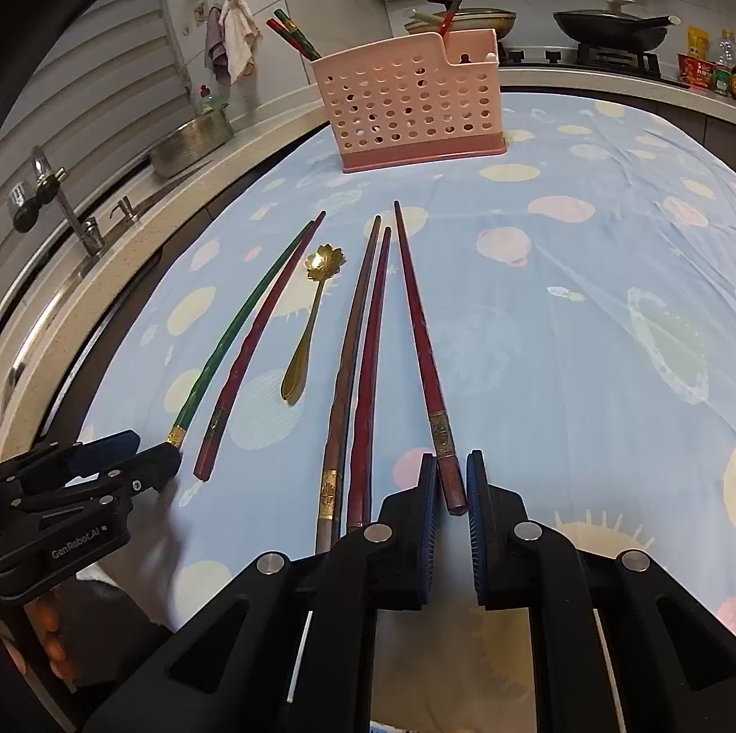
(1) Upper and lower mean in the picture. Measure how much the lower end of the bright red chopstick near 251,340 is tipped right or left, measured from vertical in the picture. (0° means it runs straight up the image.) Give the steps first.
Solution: Ends: lower 200,479; upper 325,211
Result: 25 deg left
